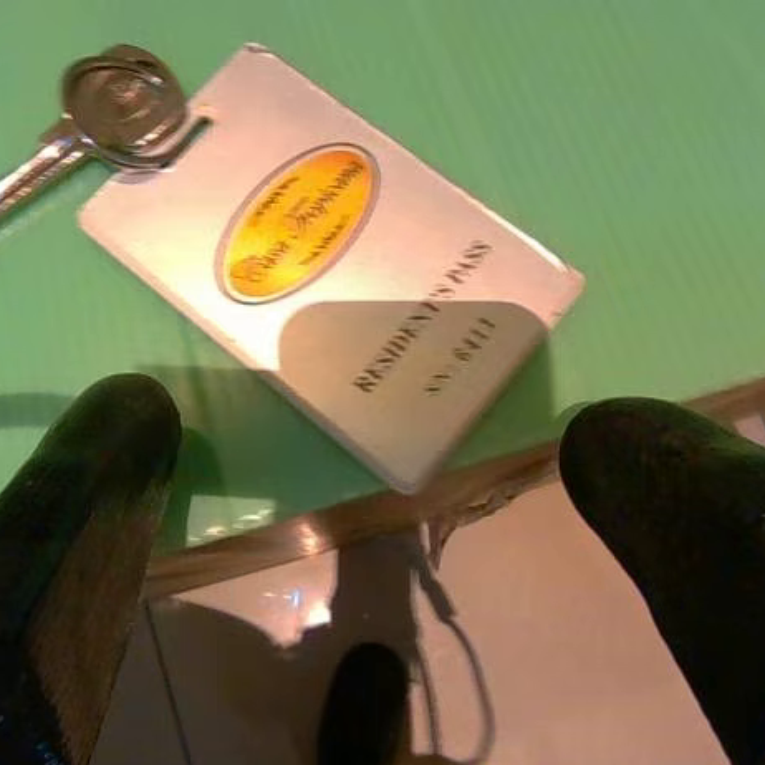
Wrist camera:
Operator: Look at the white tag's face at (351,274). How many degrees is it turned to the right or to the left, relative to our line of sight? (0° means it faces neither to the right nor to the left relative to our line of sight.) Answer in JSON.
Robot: {"direction": "left", "degrees": 3}
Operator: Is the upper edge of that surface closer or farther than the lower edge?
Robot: Farther.
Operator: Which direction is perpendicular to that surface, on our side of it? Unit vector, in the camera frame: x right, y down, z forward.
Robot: (0.00, -0.33, -0.94)
